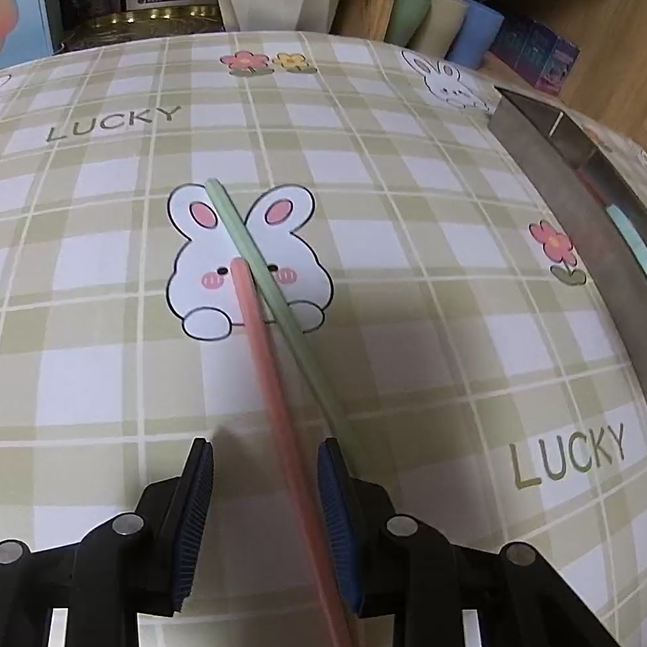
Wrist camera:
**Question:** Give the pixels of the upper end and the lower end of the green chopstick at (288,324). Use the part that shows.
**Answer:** (209,178) and (363,473)

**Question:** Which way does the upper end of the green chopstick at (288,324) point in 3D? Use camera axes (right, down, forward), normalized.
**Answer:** x=-0.45, y=-0.80, z=0.39

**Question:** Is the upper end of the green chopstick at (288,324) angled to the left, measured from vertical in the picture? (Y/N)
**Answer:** Y

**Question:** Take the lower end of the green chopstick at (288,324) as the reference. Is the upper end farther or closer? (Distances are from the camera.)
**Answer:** farther

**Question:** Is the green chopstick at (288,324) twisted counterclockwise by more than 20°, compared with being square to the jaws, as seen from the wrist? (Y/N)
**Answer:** Y

